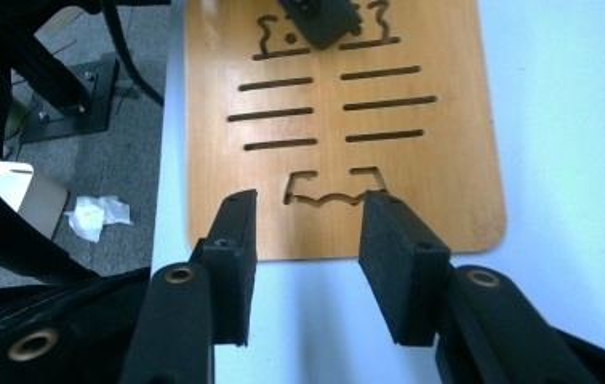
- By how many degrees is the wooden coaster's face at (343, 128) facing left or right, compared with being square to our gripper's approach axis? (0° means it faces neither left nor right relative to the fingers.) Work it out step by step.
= Normal (right, down, forward): x=-0.08, y=-0.13, z=-0.99
Fingers: x=-0.08, y=-0.31, z=0.95
Result: left by 10°
